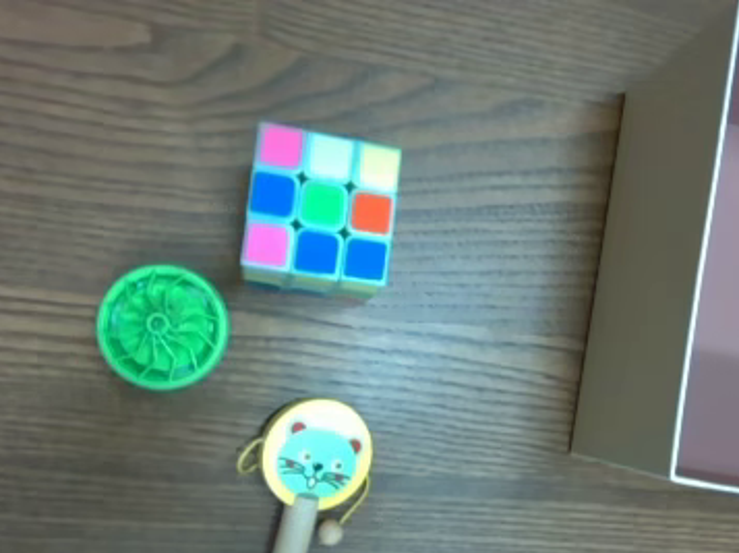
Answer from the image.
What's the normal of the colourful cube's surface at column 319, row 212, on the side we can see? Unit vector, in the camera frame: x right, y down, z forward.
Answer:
x=0.13, y=-0.15, z=-0.98
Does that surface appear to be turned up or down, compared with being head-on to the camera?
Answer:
up
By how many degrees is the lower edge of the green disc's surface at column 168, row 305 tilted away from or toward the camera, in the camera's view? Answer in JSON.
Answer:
{"direction": "toward", "degrees": 6}
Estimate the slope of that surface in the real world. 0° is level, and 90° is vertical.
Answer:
2 degrees
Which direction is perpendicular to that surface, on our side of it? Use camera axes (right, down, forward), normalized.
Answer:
x=0.15, y=-0.15, z=-0.98
